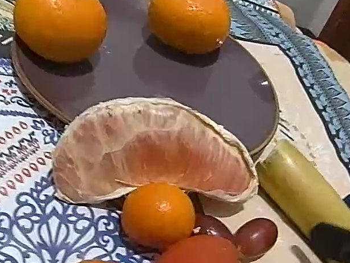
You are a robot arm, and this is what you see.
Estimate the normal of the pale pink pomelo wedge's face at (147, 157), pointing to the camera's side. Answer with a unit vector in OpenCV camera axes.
x=0.32, y=0.06, z=-0.95
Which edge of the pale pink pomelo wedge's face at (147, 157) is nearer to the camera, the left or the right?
the left edge
